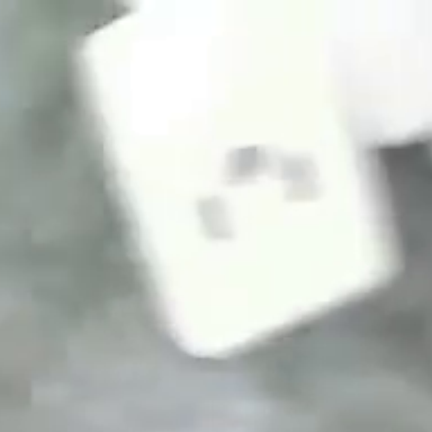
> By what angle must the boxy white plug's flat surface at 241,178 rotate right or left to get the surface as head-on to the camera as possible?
Turn it left by 17 degrees
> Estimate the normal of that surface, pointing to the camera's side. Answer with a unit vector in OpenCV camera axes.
[0.27, 0.08, -0.96]
